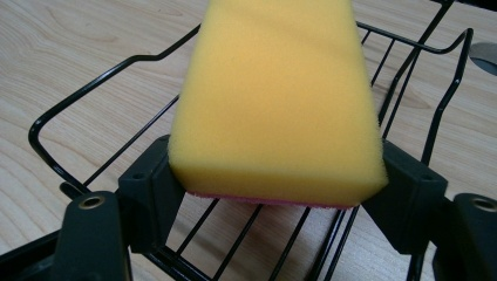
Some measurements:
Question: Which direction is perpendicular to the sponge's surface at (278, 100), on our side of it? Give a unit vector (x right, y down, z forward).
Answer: (0.03, -0.44, -0.90)

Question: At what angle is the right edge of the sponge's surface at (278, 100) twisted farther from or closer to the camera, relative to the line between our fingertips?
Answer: farther from the camera by 1 degree

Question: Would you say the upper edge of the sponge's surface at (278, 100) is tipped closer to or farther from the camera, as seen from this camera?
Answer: farther from the camera

